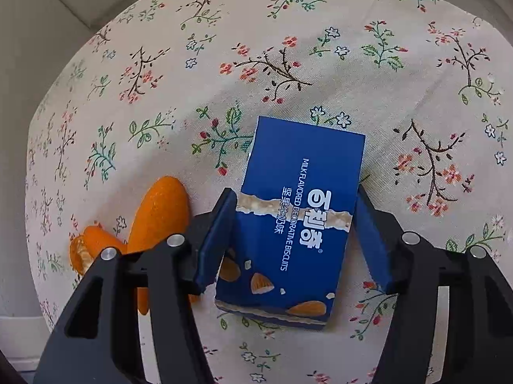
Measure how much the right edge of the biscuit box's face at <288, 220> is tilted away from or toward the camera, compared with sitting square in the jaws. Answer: 2° toward.
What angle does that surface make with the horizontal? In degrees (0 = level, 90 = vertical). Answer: 5°.
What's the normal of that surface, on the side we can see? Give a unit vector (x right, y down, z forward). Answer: (-0.17, -0.11, -0.98)
